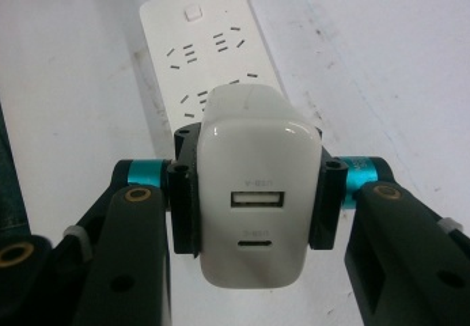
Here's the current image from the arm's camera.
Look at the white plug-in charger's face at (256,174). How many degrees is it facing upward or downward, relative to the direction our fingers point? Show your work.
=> Normal (right, down, forward): x=0.02, y=0.39, z=-0.92
Fingers: x=-0.05, y=-0.31, z=0.95
Result: 5° downward.
